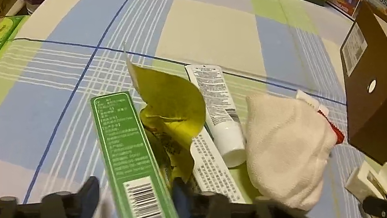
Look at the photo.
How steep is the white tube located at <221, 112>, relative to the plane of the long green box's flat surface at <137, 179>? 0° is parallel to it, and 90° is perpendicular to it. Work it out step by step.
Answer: Ends: upper <203, 58>; lower <237, 166>
Axis, lower to upper (right, down, forward): x=-0.12, y=-0.61, z=0.78
Other normal: x=0.17, y=-0.61, z=-0.77
Result: 14 degrees
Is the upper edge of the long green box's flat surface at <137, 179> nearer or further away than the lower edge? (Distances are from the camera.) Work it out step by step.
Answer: Normal (right, down, forward): x=0.17, y=-0.61, z=-0.77
Result: Further away
